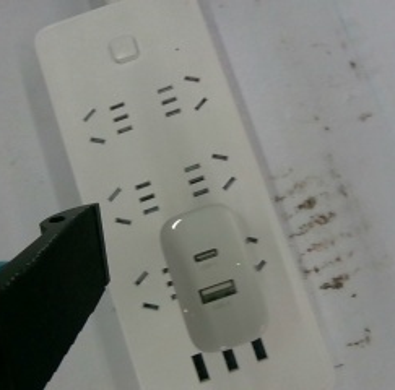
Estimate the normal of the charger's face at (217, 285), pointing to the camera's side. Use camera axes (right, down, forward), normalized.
[-0.12, -0.11, -0.99]
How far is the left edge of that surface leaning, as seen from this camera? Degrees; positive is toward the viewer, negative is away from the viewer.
-4
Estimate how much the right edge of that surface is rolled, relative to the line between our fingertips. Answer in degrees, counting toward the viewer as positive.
1
